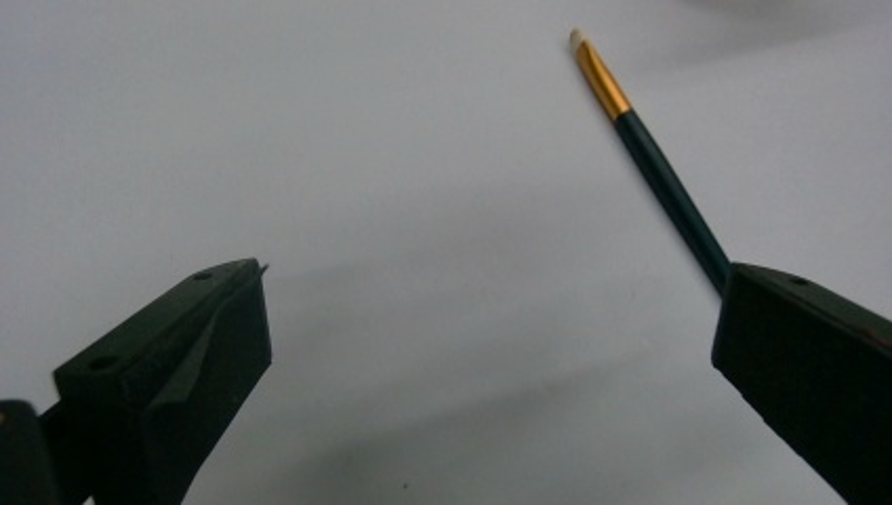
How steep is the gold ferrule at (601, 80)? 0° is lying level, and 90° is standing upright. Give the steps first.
Ends: upper (578, 44); lower (622, 116)
Axis, lower to upper (right, down, forward): (-0.31, -0.87, 0.38)
Up: (0.06, -0.43, -0.90)
Result: 1 degree
